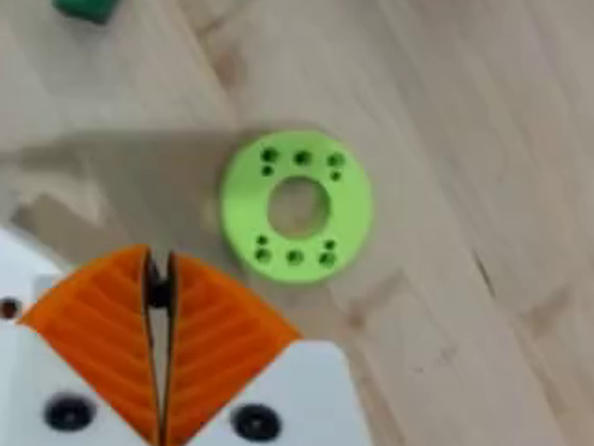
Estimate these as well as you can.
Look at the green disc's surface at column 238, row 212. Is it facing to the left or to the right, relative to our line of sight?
to the right
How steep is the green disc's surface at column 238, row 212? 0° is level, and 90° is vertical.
1 degree
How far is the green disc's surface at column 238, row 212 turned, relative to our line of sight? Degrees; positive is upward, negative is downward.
-5
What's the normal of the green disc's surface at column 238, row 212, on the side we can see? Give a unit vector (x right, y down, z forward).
x=0.26, y=0.10, z=-0.96
